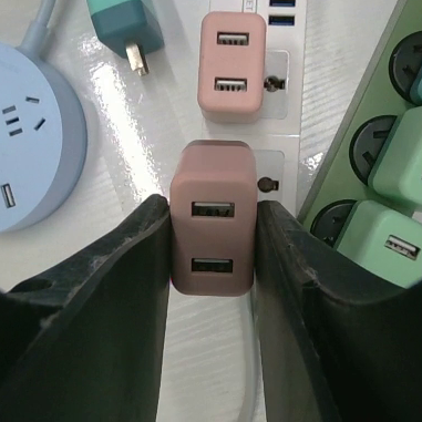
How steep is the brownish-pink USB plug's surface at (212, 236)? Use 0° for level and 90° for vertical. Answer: 15 degrees
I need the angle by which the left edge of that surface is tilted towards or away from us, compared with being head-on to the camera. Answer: 1 degree away
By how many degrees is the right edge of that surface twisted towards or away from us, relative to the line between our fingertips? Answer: 0 degrees
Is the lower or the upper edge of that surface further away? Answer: lower
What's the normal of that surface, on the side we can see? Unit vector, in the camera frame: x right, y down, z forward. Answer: (-0.02, 0.34, -0.94)
